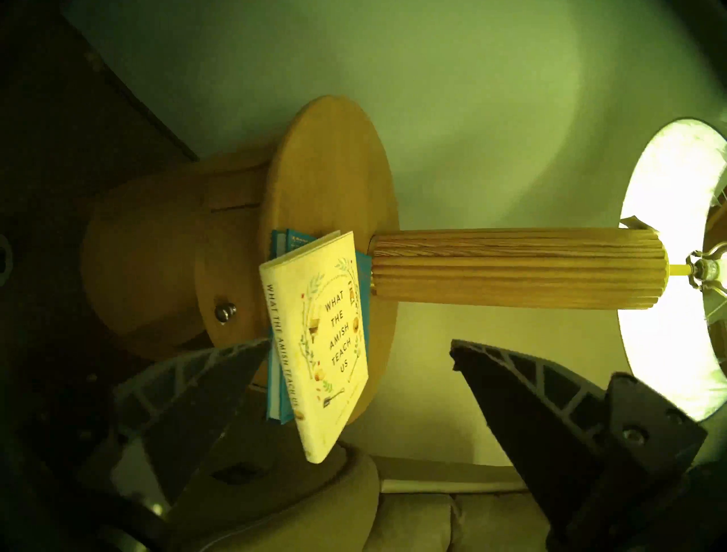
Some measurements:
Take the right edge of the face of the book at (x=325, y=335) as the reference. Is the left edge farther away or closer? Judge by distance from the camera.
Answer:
closer
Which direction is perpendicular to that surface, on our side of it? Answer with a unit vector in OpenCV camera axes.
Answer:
[0.93, 0.02, -0.38]
